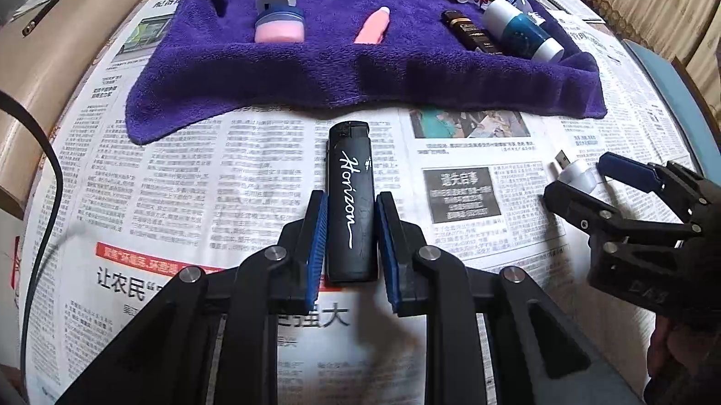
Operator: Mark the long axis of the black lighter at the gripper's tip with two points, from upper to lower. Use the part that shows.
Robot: (349,120) and (351,283)
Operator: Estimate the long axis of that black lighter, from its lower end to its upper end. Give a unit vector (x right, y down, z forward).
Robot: x=-0.03, y=-0.96, z=0.27
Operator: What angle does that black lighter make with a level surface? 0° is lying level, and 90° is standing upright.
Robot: 6 degrees
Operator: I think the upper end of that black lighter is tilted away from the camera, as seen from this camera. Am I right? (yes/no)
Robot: Yes
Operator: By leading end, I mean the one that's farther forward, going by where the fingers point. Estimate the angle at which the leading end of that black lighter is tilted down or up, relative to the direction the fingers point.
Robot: Up by 44 degrees
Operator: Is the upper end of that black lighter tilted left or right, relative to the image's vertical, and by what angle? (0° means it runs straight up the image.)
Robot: Left by 1 degree
